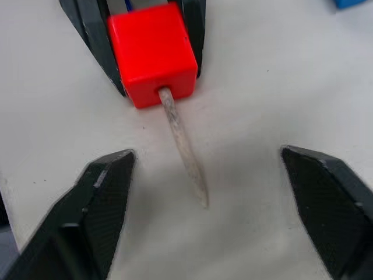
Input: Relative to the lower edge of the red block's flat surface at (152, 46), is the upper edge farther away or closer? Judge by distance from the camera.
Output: Farther away
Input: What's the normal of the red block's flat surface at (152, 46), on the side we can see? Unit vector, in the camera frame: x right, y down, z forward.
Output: (0.02, -0.19, -0.98)
